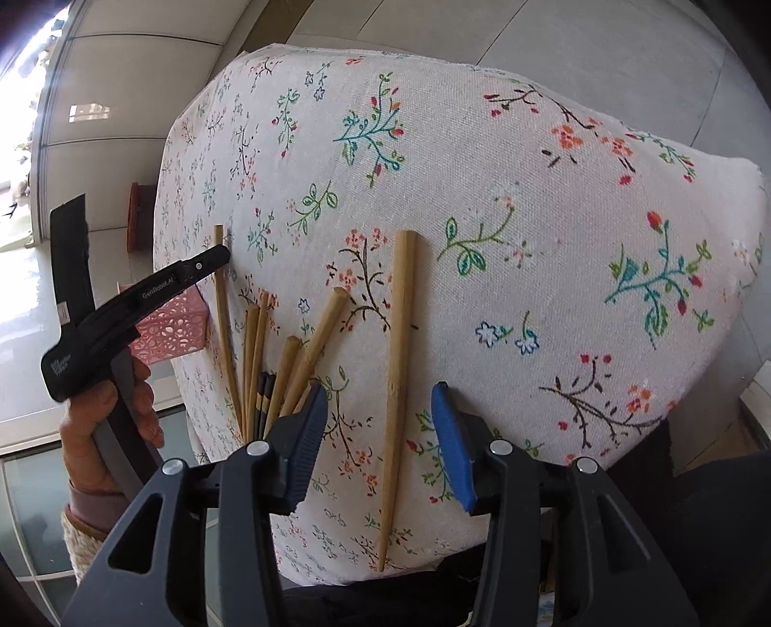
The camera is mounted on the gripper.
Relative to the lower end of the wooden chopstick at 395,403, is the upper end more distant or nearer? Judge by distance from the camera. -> nearer
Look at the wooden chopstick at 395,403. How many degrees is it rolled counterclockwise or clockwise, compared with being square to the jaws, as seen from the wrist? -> clockwise by 2 degrees
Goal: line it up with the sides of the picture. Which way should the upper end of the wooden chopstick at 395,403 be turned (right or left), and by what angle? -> turn it left by 4 degrees
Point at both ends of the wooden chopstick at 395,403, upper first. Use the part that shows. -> 404,230 and 382,571
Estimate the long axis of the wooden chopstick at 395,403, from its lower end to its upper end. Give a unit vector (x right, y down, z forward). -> [0.04, -0.97, -0.23]
